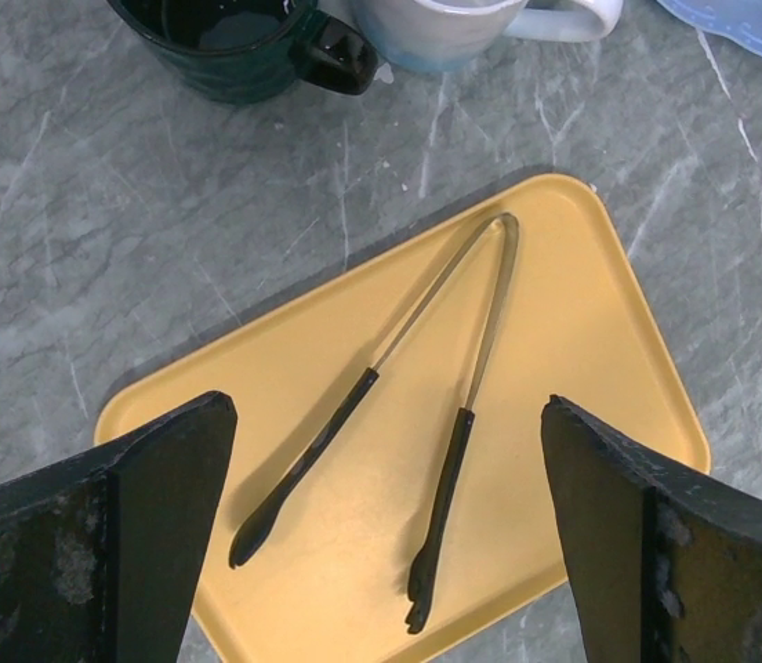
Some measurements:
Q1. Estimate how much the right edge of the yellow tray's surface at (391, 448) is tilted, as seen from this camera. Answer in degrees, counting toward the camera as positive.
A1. -7

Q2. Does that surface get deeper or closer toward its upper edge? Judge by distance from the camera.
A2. closer

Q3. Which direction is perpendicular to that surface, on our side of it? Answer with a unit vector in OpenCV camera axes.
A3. (0.10, 0.10, -0.99)

